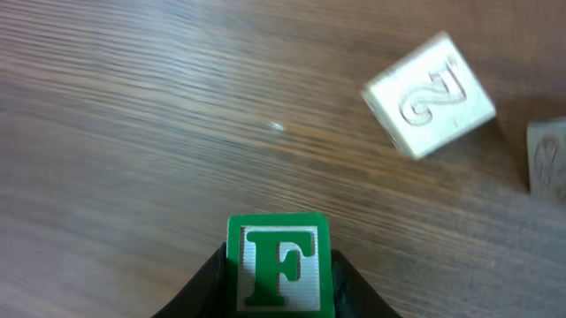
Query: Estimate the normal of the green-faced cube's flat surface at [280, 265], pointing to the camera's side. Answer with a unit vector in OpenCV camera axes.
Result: (-0.03, -0.29, -0.95)
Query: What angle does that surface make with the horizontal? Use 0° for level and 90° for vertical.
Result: 26°
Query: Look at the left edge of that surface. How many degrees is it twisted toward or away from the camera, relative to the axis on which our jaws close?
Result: 2° away
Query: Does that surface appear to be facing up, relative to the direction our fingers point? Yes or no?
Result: yes
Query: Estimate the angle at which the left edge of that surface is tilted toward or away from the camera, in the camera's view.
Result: 2° away
